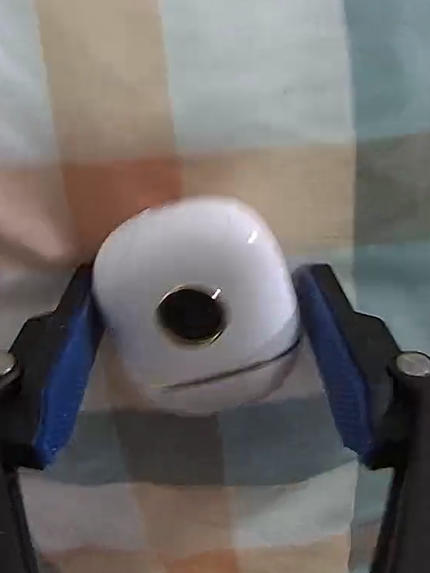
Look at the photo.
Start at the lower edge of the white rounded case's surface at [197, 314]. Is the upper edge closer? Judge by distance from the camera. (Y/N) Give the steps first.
Normal (right, down, forward): x=-0.04, y=0.36, z=-0.93
Result: Y
